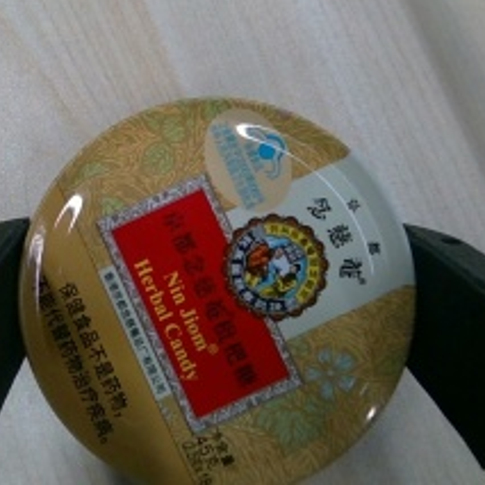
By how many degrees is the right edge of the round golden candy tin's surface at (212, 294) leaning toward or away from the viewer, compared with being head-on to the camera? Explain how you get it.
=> Normal (right, down, forward): x=0.14, y=0.01, z=-0.99
Result: away by 5 degrees
